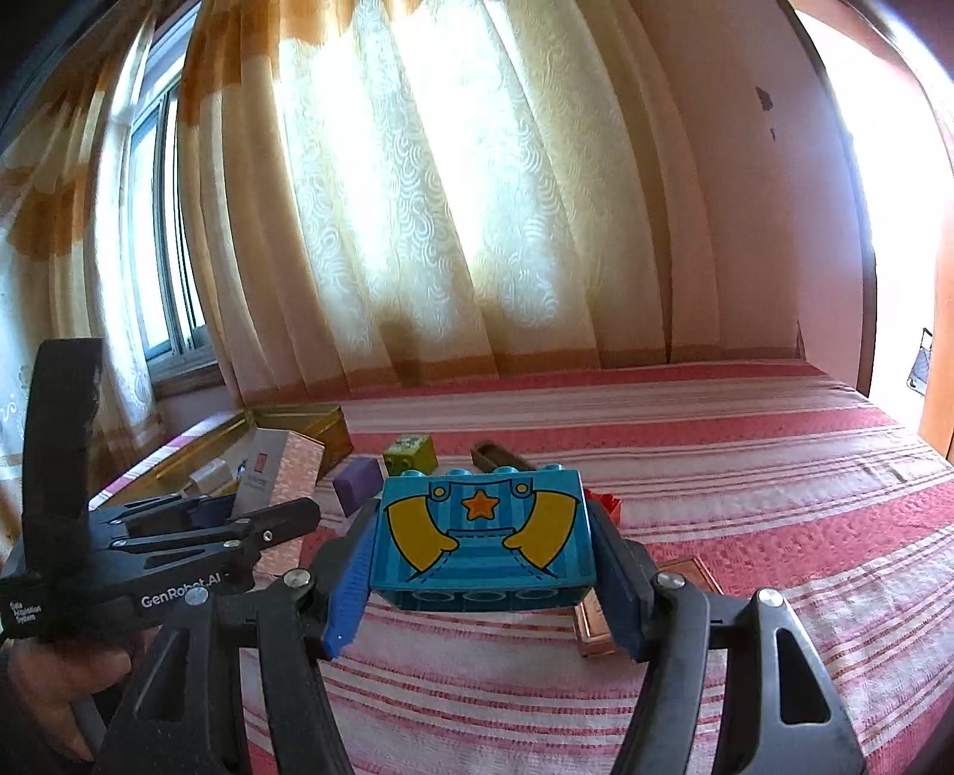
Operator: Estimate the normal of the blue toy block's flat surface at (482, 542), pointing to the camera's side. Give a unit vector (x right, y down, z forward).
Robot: (-0.09, -0.69, -0.72)
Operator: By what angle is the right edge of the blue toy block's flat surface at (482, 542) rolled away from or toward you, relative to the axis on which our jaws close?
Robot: Toward by 5 deg
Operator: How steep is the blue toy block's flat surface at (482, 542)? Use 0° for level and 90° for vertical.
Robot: 28 deg
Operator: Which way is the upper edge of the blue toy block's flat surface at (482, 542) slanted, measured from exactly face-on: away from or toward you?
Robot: Away
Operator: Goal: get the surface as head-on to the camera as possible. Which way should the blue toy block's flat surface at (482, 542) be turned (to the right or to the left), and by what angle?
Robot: Turn it right by 5 deg
